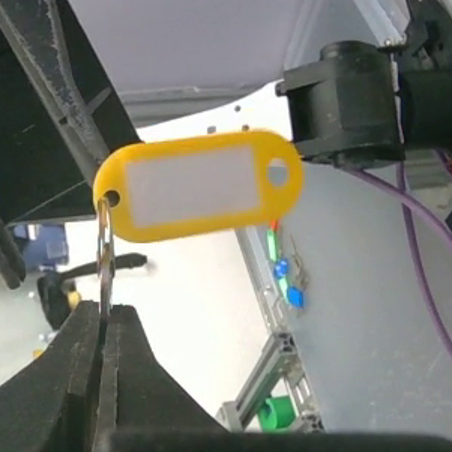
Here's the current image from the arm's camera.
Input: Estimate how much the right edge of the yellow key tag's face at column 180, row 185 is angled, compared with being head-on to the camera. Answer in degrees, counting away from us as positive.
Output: 5
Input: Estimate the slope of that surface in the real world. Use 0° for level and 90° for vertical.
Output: 81 degrees
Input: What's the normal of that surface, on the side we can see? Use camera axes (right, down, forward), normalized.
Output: (0.16, 0.05, -0.99)
